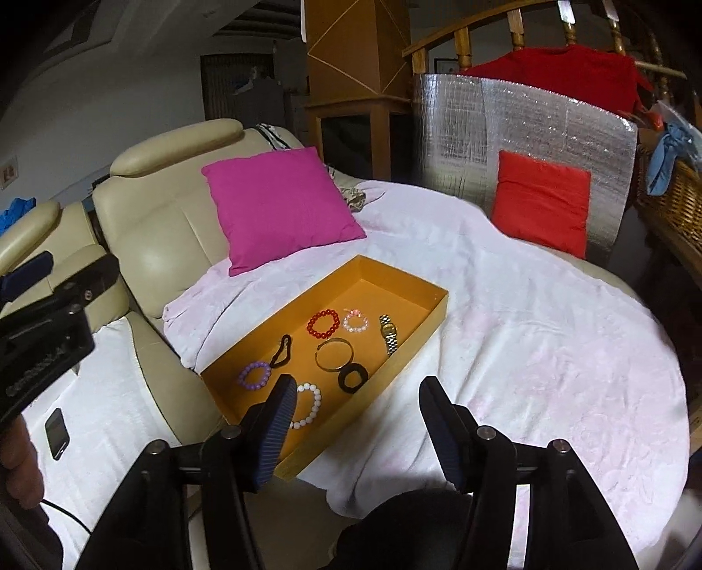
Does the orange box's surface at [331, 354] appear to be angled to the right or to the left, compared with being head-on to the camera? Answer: to the left
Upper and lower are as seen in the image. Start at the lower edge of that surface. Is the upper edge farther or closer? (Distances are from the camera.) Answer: farther
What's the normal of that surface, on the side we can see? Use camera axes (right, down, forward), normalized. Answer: [-0.12, -0.78, -0.61]
